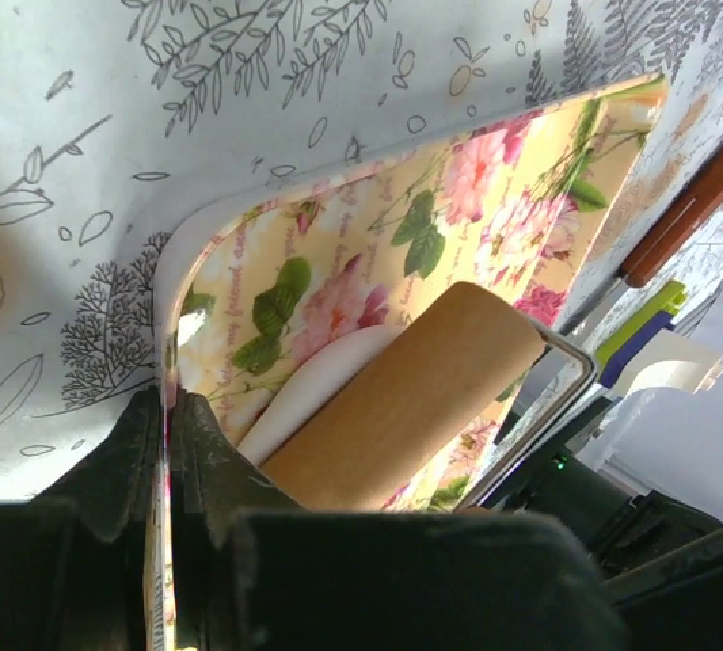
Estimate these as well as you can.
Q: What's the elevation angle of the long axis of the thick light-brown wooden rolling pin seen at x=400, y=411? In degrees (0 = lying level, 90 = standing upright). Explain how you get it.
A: Ends: right x=514, y=308; left x=293, y=506
Axis, left to right (right, down, forward): x=0.72, y=-0.68, z=0.17
Up: x=0.73, y=0.50, z=-0.46
Result: 6°
